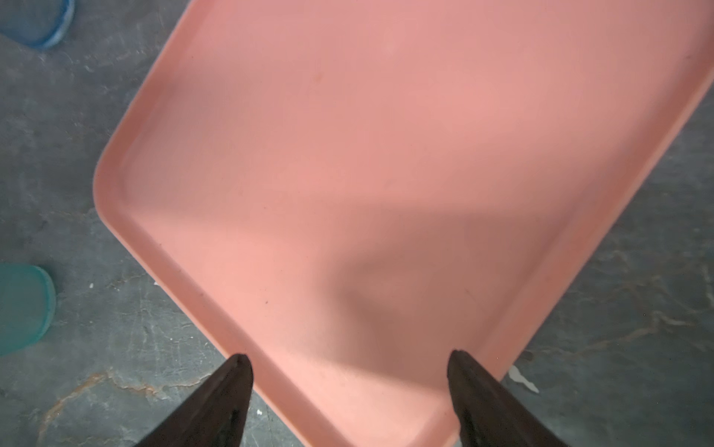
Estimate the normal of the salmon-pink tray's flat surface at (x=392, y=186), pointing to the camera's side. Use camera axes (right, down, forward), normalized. x=-0.19, y=-0.08, z=-0.98
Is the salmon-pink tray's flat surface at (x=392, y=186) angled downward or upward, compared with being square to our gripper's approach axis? Upward
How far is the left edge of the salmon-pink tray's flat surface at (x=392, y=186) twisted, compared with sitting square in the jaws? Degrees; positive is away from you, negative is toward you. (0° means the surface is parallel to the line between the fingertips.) 13
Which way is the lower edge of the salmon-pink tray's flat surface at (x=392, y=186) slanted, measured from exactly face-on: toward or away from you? Toward me
